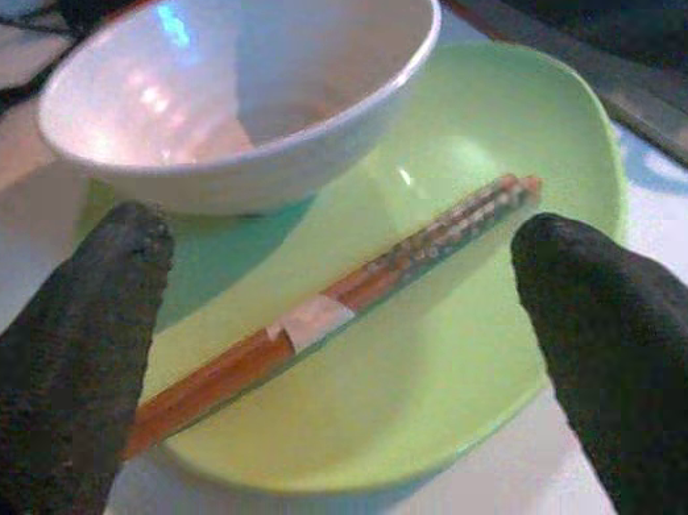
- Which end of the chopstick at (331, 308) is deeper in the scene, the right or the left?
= the right end
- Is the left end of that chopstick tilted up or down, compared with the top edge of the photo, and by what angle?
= 33° down
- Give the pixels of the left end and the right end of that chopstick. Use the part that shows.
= (118, 446) and (536, 175)
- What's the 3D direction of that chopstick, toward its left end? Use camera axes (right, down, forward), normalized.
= x=-0.78, y=0.48, z=-0.41
